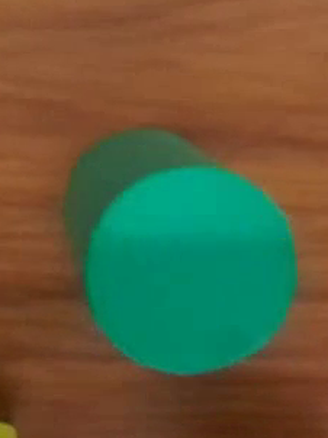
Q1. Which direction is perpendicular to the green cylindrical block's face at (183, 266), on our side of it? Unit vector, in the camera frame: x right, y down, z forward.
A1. [0.16, 0.26, -0.95]

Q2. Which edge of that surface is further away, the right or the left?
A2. The right edge.

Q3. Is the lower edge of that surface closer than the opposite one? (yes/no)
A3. No.

